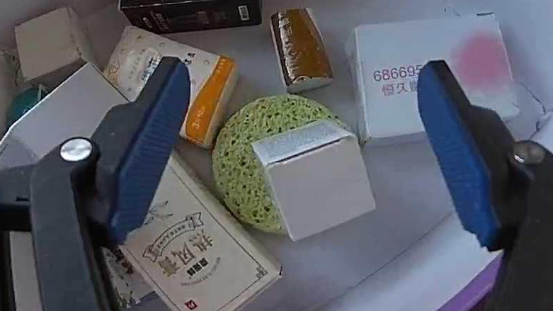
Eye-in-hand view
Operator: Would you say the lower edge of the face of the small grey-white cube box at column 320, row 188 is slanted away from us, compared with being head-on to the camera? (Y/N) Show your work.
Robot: Normal (right, down, forward): x=0.18, y=0.43, z=-0.89
Result: Y
